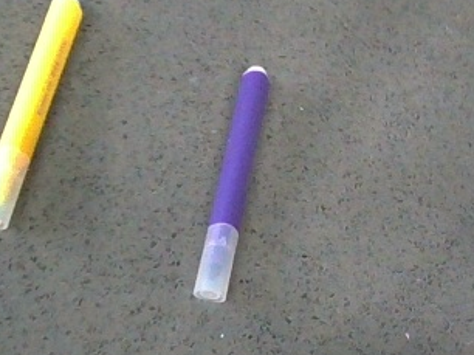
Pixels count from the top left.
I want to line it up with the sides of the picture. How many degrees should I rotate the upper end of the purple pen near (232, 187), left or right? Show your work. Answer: Ends: upper (258, 66); lower (208, 300)
Result: Turn it 12 degrees left
